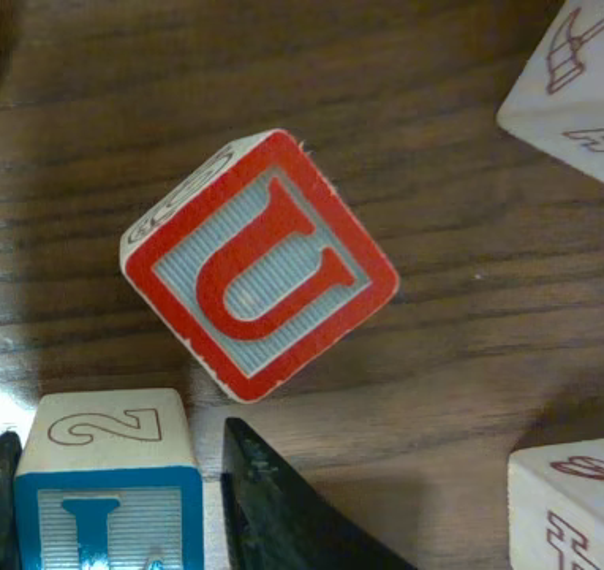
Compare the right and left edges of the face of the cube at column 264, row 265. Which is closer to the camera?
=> Left.
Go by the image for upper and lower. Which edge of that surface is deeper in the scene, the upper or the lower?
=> Lower.
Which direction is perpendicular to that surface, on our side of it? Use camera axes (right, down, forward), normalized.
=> [0.33, 0.19, -0.93]
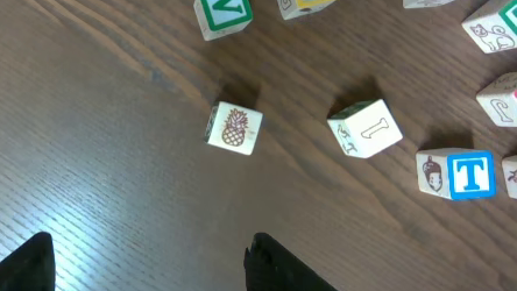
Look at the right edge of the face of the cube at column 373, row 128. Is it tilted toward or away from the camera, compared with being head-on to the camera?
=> Away.
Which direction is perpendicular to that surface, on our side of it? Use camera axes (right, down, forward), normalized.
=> [0.24, 0.07, -0.97]
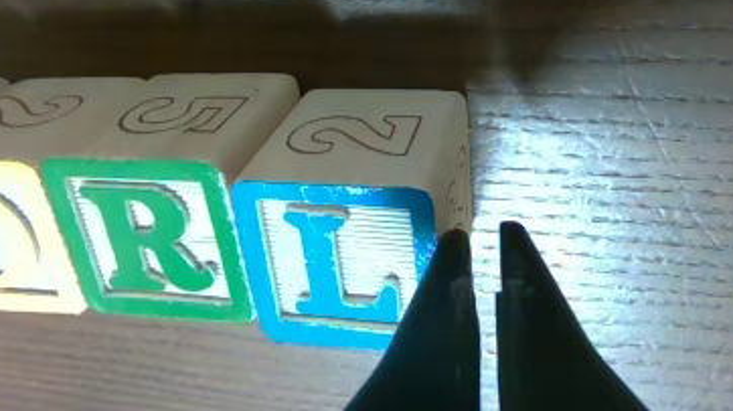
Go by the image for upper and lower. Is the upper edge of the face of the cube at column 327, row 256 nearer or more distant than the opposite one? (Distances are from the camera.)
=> Nearer.
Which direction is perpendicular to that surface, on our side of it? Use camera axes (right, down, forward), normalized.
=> [-0.27, 0.53, -0.81]
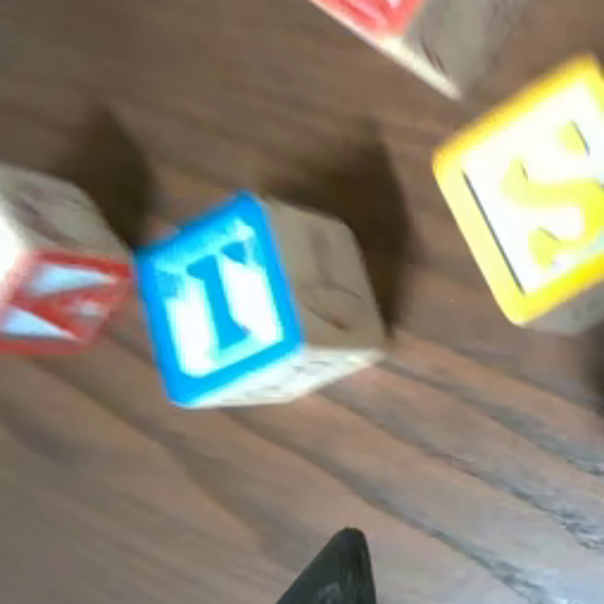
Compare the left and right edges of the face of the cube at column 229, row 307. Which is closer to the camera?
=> Right.
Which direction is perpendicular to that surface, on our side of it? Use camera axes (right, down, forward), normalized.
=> [-0.58, -0.08, -0.81]
